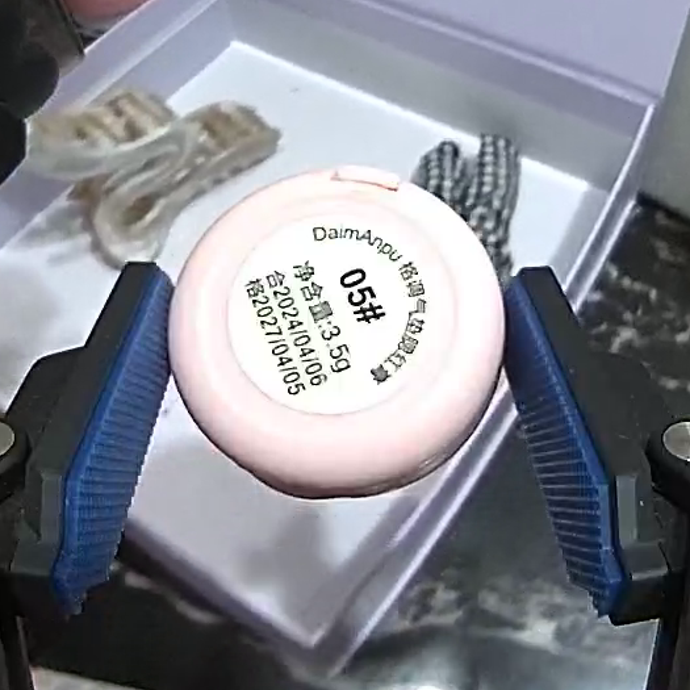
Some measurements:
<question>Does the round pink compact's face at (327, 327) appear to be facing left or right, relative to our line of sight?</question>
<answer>left</answer>
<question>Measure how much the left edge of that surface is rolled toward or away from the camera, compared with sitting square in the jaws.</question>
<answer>away by 8 degrees</answer>
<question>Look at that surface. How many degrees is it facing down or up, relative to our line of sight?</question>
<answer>up by 17 degrees</answer>
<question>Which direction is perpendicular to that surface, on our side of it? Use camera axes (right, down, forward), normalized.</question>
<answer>[-0.13, -0.26, -0.96]</answer>
